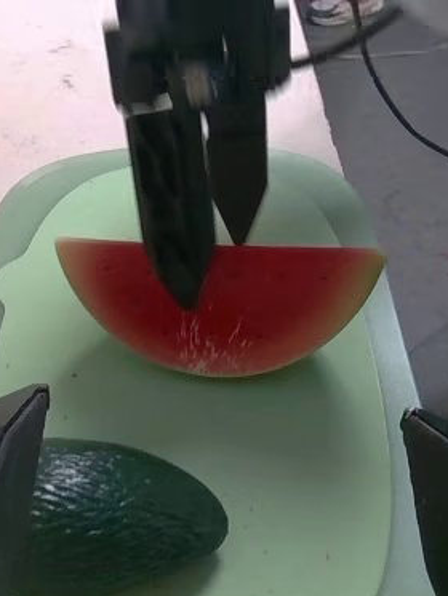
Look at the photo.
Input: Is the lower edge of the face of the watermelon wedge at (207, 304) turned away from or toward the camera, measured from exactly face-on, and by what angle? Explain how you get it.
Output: Normal (right, down, forward): (-0.09, 0.46, -0.89)
Result: Away from the camera by 28 degrees
